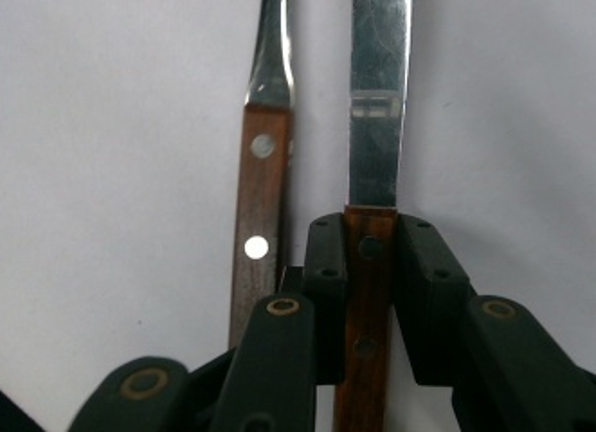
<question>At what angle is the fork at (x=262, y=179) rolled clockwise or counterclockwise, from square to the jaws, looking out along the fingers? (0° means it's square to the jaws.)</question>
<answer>6 degrees clockwise</answer>
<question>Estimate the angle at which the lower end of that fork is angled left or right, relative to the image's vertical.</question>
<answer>5 degrees left</answer>
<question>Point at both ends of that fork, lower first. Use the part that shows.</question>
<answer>(x=247, y=347) and (x=279, y=0)</answer>
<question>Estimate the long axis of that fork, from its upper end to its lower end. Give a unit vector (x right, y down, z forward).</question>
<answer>(-0.10, 0.99, 0.08)</answer>
